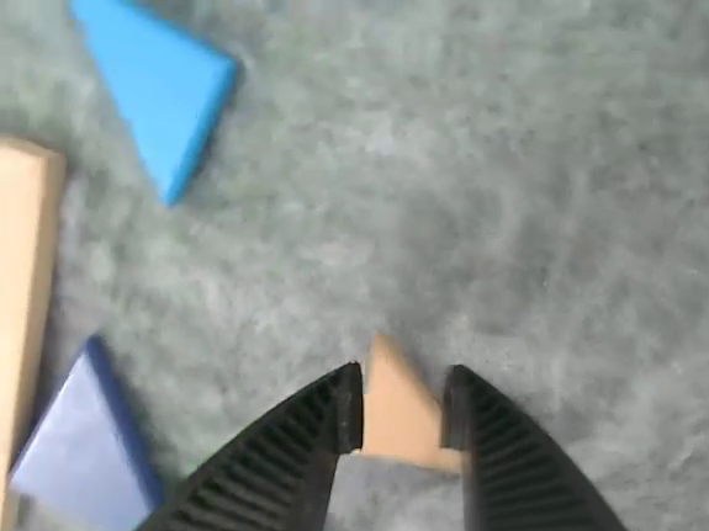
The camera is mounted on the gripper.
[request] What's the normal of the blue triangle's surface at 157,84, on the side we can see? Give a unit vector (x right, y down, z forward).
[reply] [-0.07, 0.33, -0.94]
